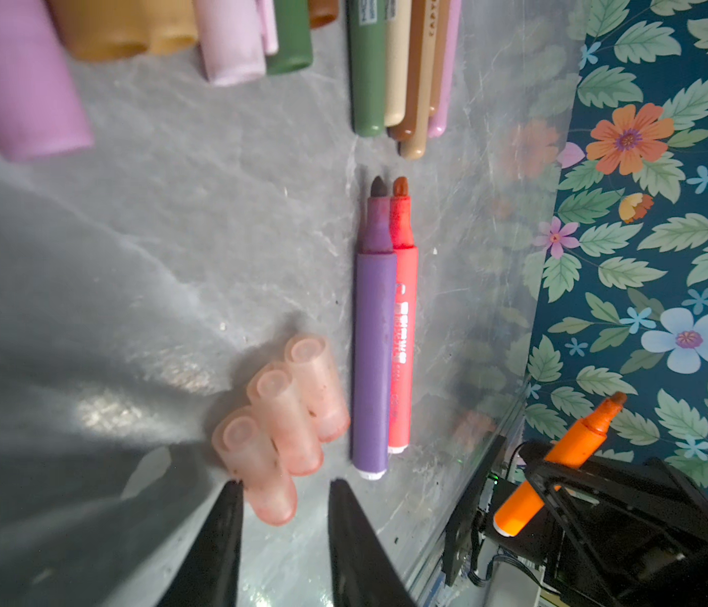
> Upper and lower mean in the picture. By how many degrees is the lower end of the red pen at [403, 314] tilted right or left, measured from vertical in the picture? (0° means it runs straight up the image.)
left by 1 degree
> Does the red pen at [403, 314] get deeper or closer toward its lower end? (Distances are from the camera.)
deeper
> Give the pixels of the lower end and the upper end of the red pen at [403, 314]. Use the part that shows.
[401, 454] and [404, 176]
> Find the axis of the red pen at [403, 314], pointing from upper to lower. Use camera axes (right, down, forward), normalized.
[0.03, 0.95, 0.30]
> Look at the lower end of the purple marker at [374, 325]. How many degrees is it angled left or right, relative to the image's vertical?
left by 2 degrees
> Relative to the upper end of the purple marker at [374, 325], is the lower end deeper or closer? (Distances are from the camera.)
deeper
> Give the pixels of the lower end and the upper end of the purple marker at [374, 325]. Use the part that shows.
[367, 479] and [380, 176]
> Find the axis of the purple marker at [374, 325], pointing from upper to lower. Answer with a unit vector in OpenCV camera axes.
[-0.02, 0.97, 0.26]
